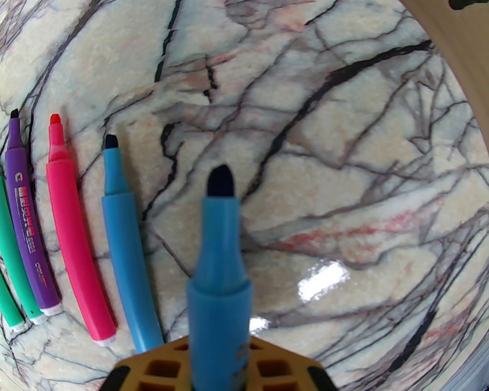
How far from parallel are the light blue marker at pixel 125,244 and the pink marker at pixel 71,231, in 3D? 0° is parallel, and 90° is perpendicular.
3 degrees

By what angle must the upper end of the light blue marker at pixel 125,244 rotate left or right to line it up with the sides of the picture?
Turn it right by 11 degrees

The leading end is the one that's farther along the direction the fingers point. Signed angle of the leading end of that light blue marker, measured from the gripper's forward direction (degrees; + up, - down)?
66

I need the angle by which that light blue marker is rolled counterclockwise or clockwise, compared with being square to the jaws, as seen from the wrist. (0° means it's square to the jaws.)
Counterclockwise by 7 degrees

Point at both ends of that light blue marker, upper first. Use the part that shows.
111,134 and 152,350

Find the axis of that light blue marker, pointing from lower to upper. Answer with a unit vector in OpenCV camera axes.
(-0.12, -0.99, -0.07)

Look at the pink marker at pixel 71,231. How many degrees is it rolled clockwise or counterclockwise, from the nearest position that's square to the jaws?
Counterclockwise by 11 degrees

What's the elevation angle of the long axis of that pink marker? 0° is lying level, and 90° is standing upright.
1 degree

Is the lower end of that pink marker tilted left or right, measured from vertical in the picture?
Right

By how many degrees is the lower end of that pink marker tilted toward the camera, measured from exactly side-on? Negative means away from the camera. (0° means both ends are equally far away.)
-6

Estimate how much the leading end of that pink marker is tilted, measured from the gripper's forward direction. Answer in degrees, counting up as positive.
67

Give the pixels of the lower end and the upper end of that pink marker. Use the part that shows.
110,344 and 56,113

